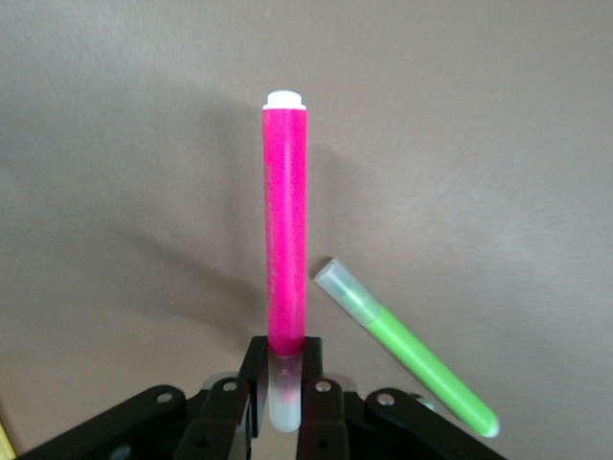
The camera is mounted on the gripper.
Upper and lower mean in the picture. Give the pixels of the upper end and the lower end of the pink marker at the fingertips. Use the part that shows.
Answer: [283, 91] and [287, 356]
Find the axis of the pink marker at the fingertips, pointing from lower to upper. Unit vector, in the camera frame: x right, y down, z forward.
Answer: (0.00, -0.95, -0.30)
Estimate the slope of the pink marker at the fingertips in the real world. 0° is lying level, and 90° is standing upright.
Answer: 9 degrees
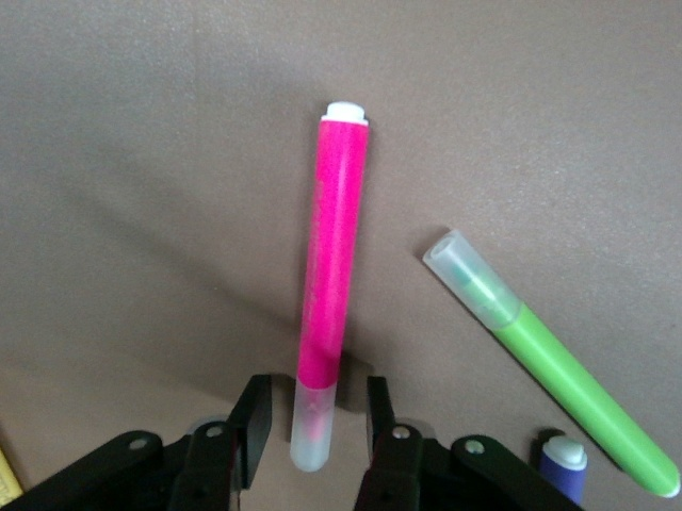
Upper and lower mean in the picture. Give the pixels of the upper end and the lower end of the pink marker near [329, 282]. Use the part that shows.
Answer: [347, 102] and [309, 471]
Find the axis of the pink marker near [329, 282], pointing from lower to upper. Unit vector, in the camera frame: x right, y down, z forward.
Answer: (0.11, -0.97, -0.22)
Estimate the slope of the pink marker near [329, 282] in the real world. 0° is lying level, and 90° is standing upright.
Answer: 0 degrees
